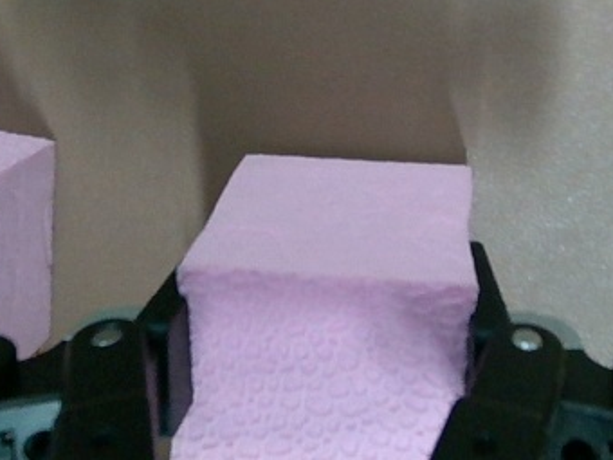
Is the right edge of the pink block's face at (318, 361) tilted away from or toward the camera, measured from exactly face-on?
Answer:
toward
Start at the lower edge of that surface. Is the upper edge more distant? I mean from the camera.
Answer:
no
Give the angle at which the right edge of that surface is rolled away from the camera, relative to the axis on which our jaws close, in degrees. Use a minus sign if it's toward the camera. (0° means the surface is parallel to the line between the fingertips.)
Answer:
-4
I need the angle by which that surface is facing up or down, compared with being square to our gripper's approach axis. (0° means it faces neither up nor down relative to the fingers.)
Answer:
4 degrees down
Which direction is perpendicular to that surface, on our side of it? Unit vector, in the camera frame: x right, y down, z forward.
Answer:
x=-0.17, y=0.41, z=-0.90
